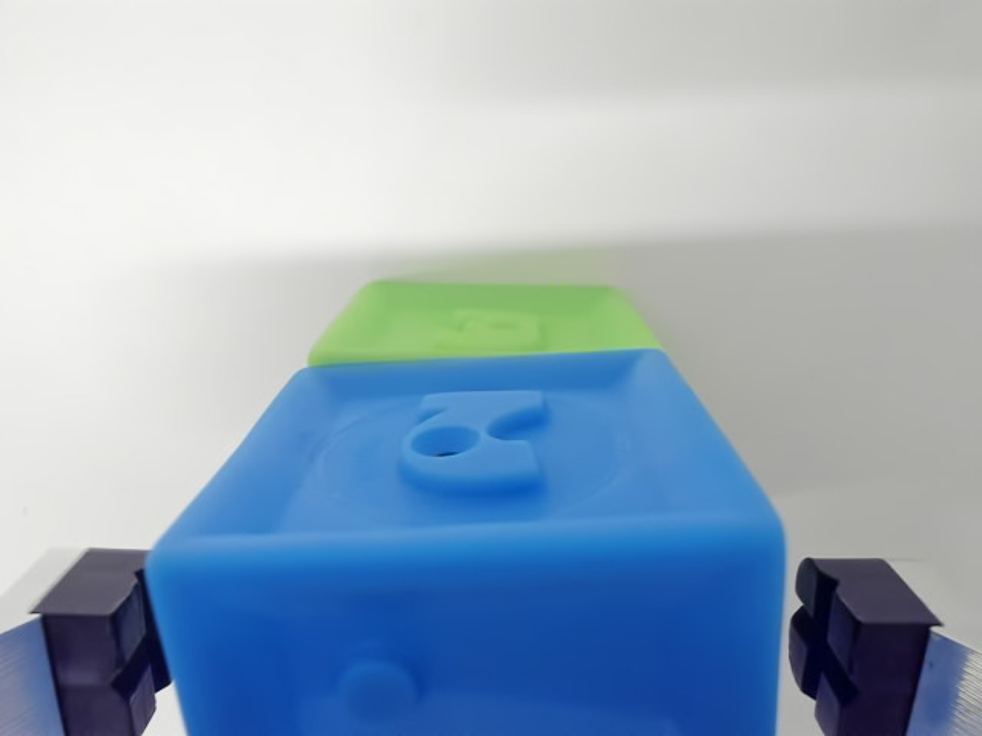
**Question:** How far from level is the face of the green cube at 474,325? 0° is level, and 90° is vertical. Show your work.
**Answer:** Normal (right, down, forward): [0.03, -0.95, -0.31]
Up: [-0.02, 0.28, -0.96]
Result: 88 degrees

